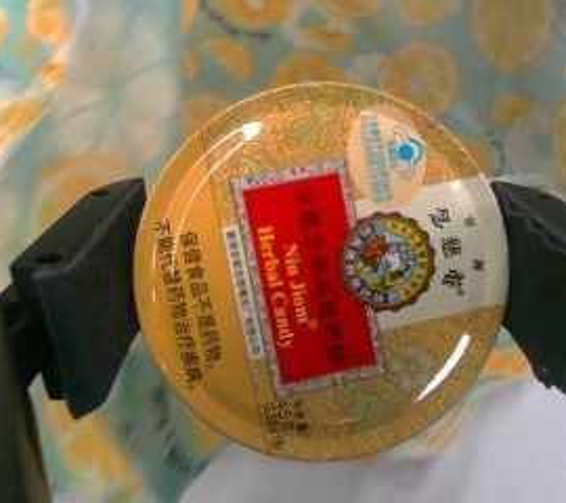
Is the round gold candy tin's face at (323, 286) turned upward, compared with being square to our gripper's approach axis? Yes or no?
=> yes
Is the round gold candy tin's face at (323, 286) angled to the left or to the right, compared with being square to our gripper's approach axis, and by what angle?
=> right by 5 degrees
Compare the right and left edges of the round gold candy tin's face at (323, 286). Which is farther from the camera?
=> right
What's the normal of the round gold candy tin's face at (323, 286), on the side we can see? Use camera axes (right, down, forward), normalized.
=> (0.08, -0.01, -1.00)
